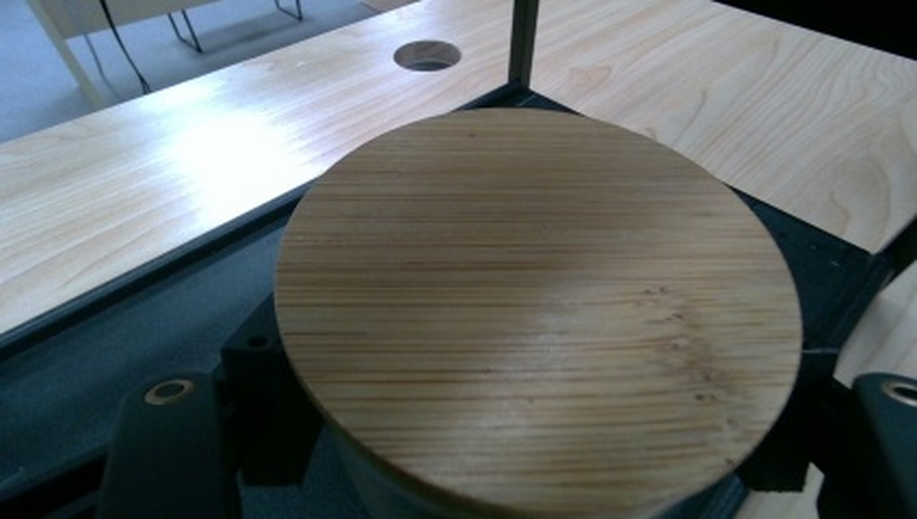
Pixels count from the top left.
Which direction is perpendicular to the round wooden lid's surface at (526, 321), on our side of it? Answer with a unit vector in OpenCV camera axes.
[0.02, -0.64, -0.77]

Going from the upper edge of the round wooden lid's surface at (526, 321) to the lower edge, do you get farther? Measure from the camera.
nope

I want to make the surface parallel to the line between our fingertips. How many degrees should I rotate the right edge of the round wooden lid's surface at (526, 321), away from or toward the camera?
turn it toward the camera by 1°

